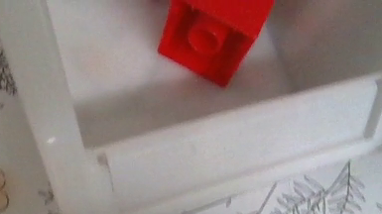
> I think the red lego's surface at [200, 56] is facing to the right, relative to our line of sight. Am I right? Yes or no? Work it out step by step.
Normal (right, down, forward): (-0.28, 0.72, -0.63)
Result: No
